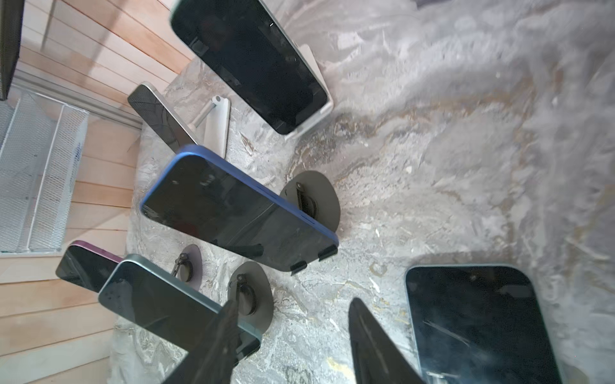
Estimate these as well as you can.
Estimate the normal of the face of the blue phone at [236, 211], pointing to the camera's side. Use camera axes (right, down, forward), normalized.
(0.18, 0.71, -0.68)
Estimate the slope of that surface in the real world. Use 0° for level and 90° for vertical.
71°
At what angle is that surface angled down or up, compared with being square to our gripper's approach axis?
down by 18°
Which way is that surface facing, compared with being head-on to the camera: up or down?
down
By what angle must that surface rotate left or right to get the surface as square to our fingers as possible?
turn it left by 8°
